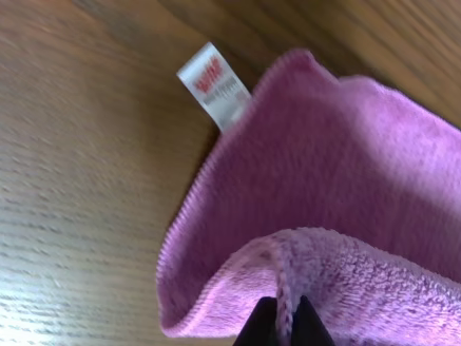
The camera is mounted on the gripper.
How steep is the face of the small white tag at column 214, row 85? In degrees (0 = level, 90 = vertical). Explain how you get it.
Normal (right, down, forward): (0.34, 0.18, -0.92)
Up: (0.34, 0.18, -0.92)
Result: 0°
